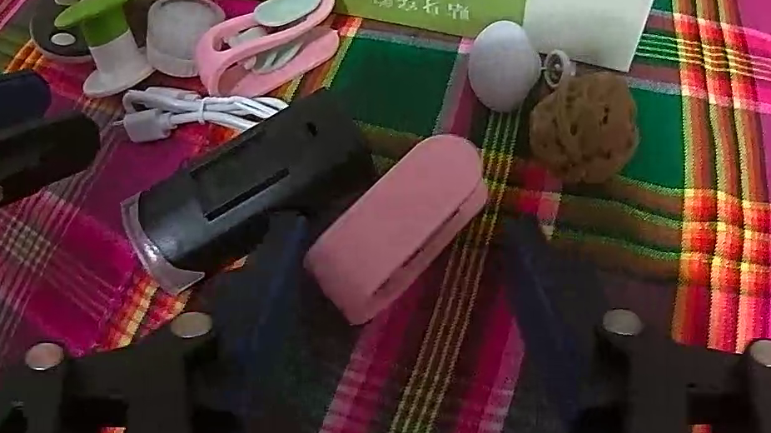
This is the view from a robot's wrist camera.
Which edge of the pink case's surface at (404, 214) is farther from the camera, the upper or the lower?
The upper edge

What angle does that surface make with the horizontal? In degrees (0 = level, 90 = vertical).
9 degrees

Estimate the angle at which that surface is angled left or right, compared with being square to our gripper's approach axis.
5 degrees left

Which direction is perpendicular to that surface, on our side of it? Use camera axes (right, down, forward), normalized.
(-0.09, -0.28, -0.96)

